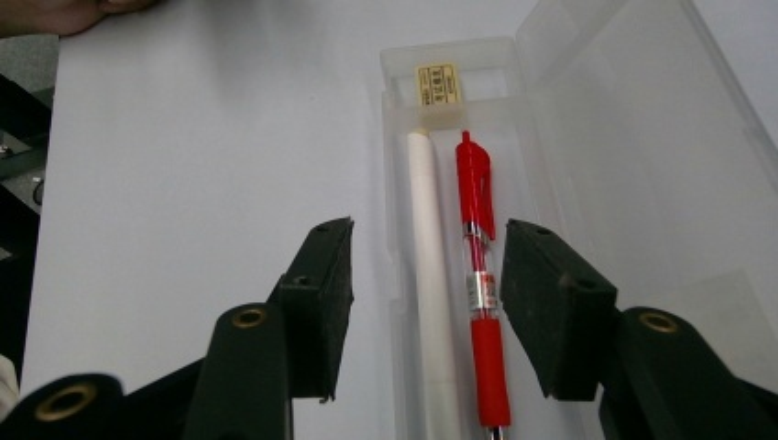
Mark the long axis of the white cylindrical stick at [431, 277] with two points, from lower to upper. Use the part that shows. [444, 439] and [419, 132]
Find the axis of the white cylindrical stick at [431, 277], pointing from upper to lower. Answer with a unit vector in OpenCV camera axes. (0.04, 0.93, -0.37)
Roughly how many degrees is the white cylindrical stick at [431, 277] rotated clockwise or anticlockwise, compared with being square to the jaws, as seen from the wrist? anticlockwise by 3°
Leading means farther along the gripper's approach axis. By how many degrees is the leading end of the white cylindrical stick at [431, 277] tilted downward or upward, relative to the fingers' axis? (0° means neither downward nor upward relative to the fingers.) upward by 50°
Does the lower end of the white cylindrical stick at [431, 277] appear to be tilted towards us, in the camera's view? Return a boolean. true
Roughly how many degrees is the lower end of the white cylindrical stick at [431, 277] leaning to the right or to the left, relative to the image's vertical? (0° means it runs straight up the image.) to the right by 5°
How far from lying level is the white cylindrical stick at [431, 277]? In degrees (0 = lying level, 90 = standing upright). 4°
